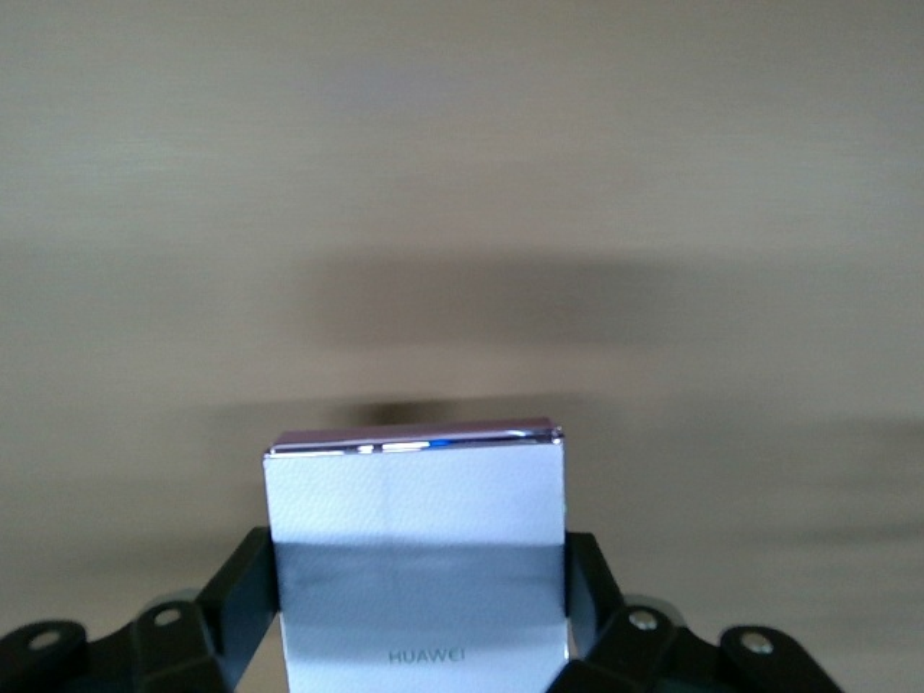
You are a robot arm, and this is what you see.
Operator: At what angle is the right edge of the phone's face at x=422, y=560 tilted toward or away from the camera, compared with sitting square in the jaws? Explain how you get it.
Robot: Normal (right, down, forward): [0.02, 0.12, -0.99]
Line between the fingertips: [1.00, -0.01, 0.00]
Result: 1° away.
